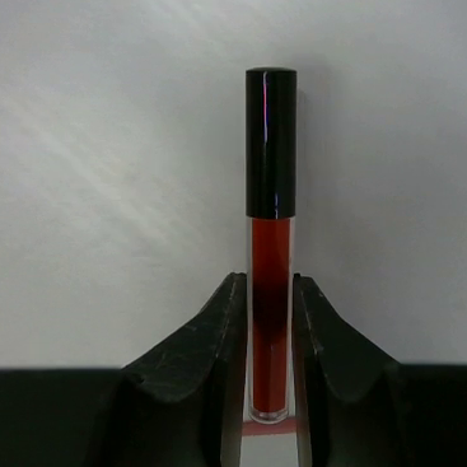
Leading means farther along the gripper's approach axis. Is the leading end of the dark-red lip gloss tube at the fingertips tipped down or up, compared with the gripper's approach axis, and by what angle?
56° up
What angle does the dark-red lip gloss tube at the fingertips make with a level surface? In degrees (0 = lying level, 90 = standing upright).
2°
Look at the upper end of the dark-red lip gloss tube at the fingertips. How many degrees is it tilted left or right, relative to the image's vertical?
0°
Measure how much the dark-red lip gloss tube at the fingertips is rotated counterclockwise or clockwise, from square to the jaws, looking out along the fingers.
1° clockwise
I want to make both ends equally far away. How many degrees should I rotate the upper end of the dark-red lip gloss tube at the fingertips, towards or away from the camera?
turn it 21° away from the camera
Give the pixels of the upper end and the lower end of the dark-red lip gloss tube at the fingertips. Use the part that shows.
x=270, y=68 and x=270, y=423
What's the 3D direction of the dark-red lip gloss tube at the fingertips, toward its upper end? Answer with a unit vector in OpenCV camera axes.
[-0.02, -0.95, -0.30]
